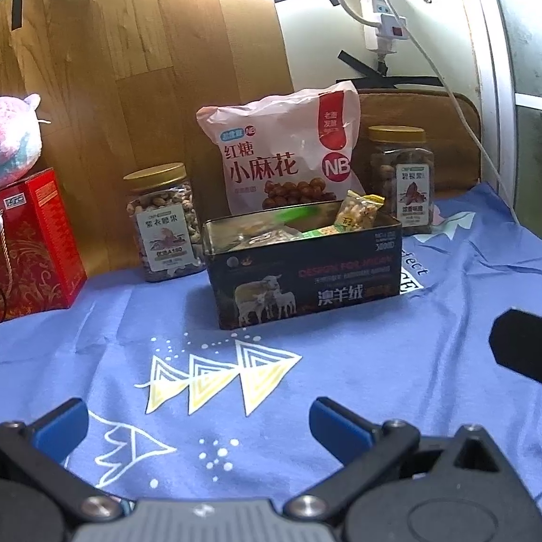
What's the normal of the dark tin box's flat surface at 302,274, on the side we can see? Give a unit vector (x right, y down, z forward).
[0.18, 0.39, -0.90]

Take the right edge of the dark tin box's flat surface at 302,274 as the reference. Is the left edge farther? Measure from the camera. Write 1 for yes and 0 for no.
0

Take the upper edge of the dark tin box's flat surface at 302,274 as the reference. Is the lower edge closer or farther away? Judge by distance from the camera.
Farther away.

